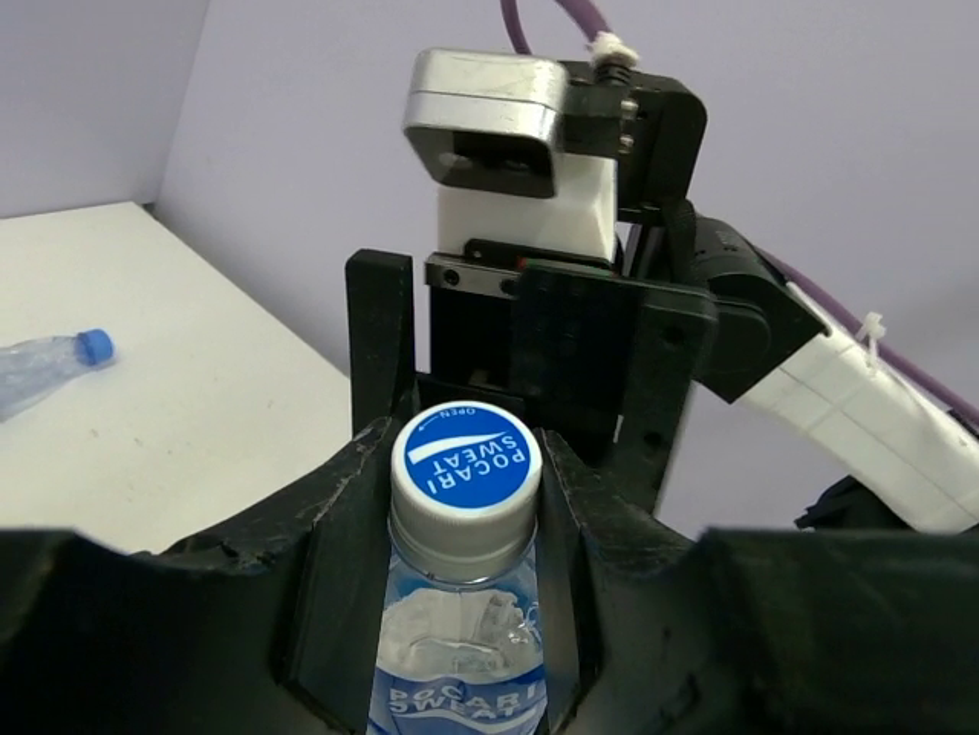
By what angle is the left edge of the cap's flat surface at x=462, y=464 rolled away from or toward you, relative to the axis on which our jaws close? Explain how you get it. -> Normal (right, down, forward): (0.11, -0.71, -0.69)
Line between the fingertips: (1.00, 0.01, -0.01)
Result: 6 degrees toward
